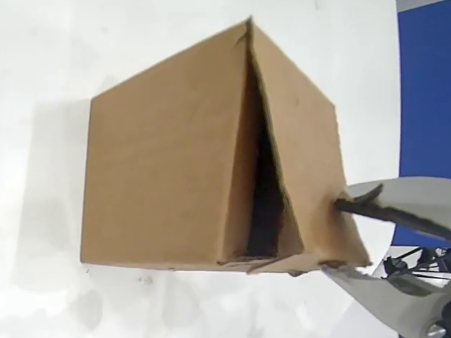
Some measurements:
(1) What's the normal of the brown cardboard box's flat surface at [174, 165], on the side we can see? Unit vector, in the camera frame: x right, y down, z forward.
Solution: x=-0.54, y=-0.27, z=-0.80
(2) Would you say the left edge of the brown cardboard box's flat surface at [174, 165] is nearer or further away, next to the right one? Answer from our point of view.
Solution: Further away
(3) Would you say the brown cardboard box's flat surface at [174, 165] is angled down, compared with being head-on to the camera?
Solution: No
